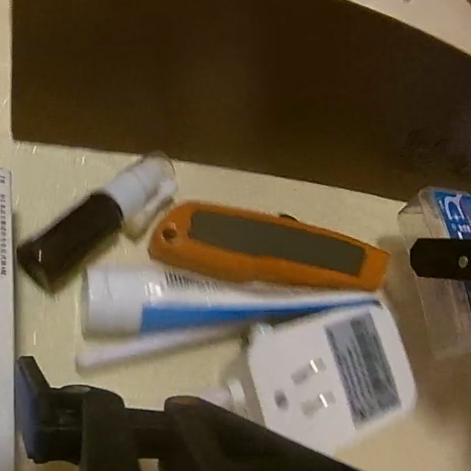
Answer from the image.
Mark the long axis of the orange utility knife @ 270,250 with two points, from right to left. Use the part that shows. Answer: 387,271 and 151,230
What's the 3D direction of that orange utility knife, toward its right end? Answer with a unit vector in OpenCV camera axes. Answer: x=0.90, y=0.15, z=0.40
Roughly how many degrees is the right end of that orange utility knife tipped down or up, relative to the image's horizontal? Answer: down by 10 degrees
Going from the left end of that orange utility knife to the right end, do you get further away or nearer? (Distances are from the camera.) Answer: further away
